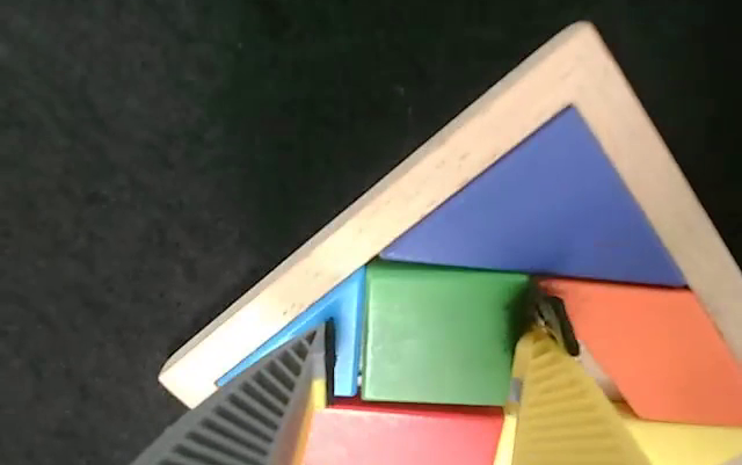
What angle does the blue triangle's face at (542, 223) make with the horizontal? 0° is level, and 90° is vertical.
1°.

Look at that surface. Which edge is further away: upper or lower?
Lower.

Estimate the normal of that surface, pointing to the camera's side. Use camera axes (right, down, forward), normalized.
(-0.01, 0.43, -0.90)

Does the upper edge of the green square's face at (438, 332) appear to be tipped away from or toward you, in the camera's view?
Toward.

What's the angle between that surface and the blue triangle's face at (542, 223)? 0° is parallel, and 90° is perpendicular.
3°.

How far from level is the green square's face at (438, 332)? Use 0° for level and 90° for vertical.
2°.

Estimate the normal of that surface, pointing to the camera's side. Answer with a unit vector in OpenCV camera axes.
(0.02, 0.38, -0.92)

